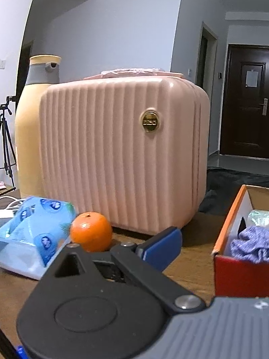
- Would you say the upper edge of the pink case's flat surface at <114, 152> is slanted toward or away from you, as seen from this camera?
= Toward.
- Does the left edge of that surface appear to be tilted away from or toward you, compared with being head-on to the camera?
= Away.
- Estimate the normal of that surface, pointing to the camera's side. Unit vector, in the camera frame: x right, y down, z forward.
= (-0.50, 0.27, -0.82)
